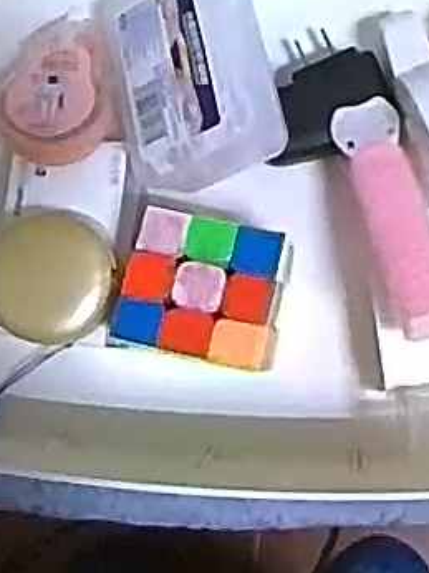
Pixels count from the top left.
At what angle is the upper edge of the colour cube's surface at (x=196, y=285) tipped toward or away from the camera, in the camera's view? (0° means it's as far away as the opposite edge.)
away from the camera by 7 degrees

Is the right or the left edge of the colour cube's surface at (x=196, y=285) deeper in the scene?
the left edge

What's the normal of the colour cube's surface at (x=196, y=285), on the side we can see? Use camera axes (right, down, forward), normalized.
x=-0.14, y=-0.12, z=-0.98

